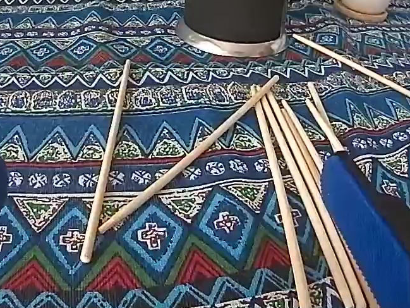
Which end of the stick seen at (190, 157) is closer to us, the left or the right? left
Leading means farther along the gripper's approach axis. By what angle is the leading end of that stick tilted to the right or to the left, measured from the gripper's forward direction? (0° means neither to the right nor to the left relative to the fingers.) right by 40°
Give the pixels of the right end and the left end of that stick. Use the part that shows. (277, 77) and (99, 232)
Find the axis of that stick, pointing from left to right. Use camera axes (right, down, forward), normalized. (0.55, -0.51, 0.66)
